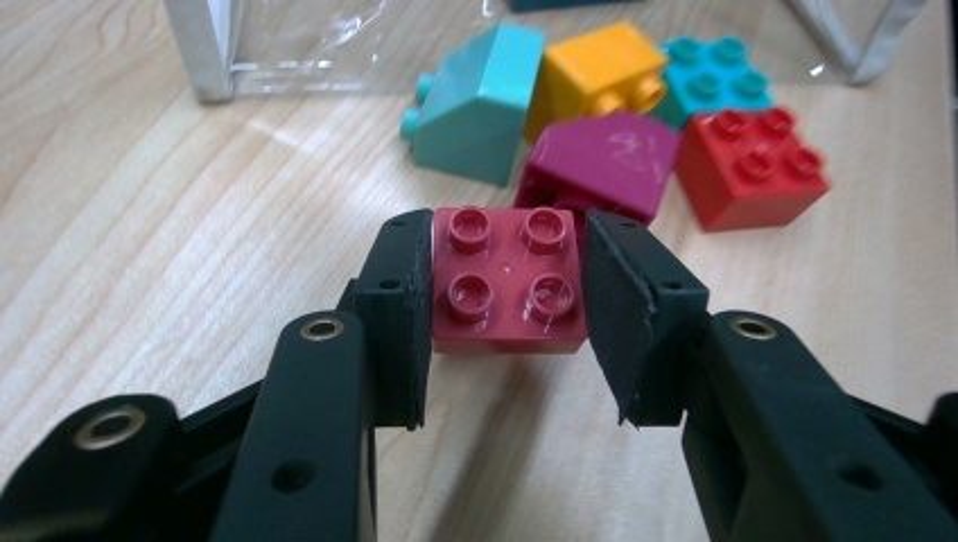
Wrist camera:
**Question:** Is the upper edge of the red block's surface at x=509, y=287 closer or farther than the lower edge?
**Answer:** farther

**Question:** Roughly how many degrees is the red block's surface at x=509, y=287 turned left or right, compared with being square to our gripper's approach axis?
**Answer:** left by 1 degree

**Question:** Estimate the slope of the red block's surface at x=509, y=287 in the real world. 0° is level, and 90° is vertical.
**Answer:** 8 degrees

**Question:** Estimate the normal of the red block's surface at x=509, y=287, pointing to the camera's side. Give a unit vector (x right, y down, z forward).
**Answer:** x=-0.01, y=-0.43, z=-0.90

